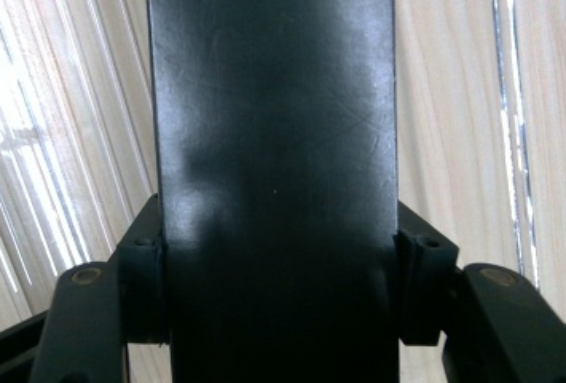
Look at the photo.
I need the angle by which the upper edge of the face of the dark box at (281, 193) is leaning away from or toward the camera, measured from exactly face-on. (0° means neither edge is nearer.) Toward the camera by 5 degrees
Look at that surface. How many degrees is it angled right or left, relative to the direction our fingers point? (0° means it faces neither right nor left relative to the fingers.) 0 degrees
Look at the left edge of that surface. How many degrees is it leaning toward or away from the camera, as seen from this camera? Toward the camera by 7 degrees
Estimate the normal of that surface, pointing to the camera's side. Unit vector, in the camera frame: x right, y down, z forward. x=0.13, y=0.08, z=-0.99
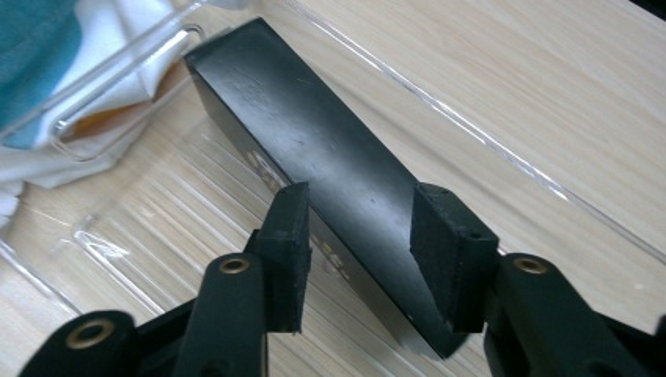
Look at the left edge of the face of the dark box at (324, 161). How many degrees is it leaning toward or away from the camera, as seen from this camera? Toward the camera by 6 degrees
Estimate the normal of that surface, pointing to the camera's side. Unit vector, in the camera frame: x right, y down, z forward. x=0.11, y=-0.31, z=-0.94
